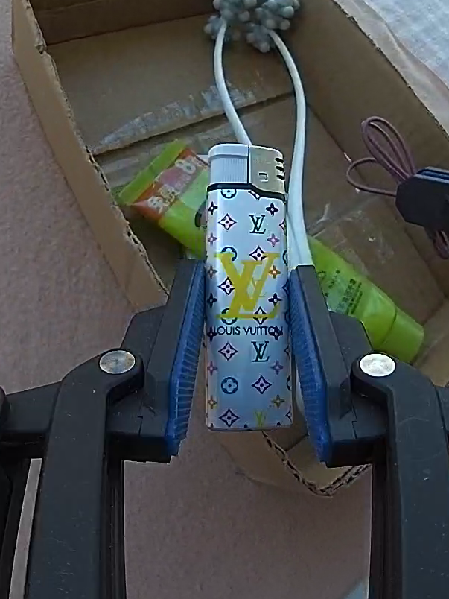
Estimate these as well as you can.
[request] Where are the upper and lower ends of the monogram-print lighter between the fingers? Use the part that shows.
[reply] (242, 144) and (250, 431)
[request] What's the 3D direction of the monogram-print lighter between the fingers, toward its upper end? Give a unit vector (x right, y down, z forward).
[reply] x=-0.01, y=-0.99, z=0.14
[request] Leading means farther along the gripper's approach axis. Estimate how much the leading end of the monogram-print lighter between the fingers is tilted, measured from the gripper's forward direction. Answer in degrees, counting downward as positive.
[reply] -48
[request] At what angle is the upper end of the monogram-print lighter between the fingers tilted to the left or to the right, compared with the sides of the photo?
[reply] 1° left
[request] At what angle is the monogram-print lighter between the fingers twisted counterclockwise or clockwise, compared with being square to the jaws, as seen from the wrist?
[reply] 2° CCW
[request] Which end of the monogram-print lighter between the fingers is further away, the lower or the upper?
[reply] upper
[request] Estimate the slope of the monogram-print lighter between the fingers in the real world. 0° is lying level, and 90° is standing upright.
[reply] 6°
